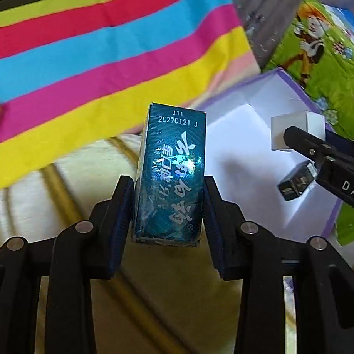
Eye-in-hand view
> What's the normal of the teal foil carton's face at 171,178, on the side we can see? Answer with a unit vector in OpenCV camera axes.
[0.18, -0.14, -0.97]
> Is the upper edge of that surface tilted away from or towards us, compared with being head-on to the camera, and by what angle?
away by 8°
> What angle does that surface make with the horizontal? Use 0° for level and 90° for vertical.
14°
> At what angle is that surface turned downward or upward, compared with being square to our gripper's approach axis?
up by 37°
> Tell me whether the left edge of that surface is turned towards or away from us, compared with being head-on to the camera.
towards
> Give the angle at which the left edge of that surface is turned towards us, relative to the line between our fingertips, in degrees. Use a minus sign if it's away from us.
7
